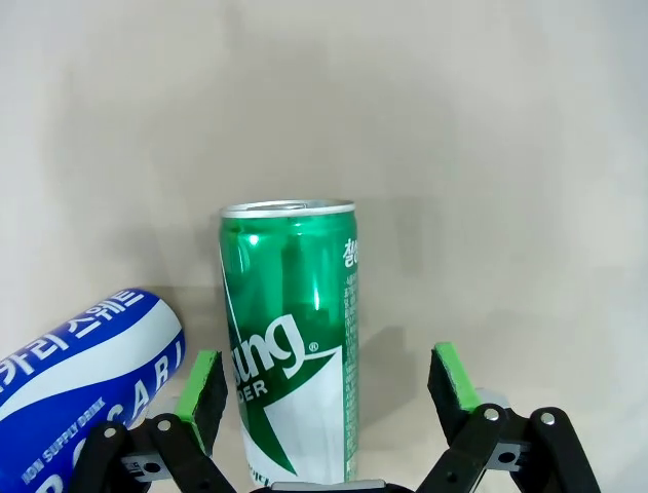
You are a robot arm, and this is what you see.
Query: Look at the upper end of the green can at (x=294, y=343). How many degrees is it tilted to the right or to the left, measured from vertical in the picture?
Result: 3 degrees left
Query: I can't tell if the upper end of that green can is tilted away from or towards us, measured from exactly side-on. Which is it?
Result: towards
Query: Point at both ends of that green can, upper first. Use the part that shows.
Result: (x=288, y=200) and (x=304, y=486)
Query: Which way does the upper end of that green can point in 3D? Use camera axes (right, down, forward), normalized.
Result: [-0.02, -0.98, -0.18]
